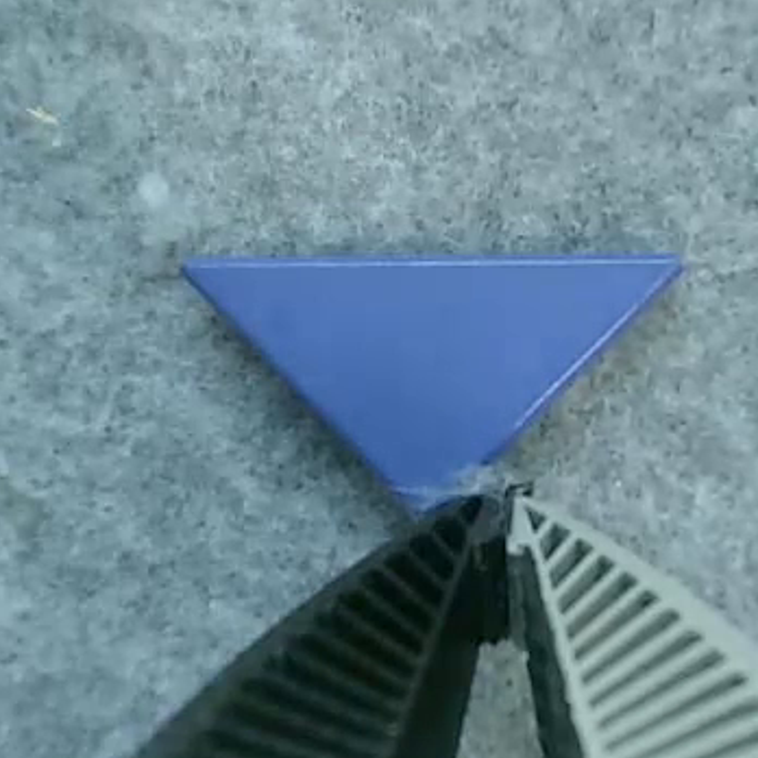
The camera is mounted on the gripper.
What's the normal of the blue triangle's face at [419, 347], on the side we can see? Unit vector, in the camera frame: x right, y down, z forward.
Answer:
x=-0.19, y=-0.02, z=-0.98
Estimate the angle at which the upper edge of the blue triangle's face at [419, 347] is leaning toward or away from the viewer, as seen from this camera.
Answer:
3° away
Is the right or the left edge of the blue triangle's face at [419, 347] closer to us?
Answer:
right
